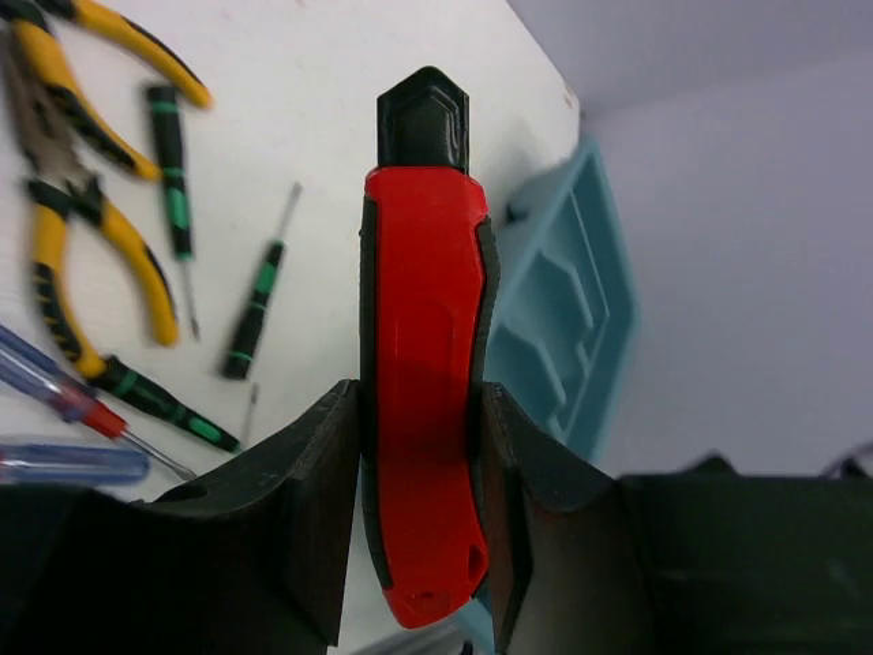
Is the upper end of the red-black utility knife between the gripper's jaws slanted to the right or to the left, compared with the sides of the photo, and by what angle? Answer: 1 degree left
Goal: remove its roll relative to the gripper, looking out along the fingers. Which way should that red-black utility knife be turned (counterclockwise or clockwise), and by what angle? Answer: 0 degrees
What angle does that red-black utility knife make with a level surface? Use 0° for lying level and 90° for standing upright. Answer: 8 degrees
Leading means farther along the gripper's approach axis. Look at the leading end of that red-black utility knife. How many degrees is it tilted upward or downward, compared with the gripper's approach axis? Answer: 53 degrees up
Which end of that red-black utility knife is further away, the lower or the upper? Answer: lower
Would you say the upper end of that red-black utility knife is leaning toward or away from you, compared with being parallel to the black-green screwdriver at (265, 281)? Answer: toward
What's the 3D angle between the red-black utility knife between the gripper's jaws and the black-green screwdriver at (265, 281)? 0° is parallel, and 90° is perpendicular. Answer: 40 degrees
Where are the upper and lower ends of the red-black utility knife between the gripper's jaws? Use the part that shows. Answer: (419, 67) and (427, 626)
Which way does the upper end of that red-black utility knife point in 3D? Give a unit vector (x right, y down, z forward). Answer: [-0.01, -0.97, -0.23]
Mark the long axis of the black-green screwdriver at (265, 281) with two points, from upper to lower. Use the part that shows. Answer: (298, 183) and (232, 379)
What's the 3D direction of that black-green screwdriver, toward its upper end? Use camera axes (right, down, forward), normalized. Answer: [0.15, -0.89, 0.43]
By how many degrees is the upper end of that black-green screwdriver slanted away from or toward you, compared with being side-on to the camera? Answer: 27 degrees away
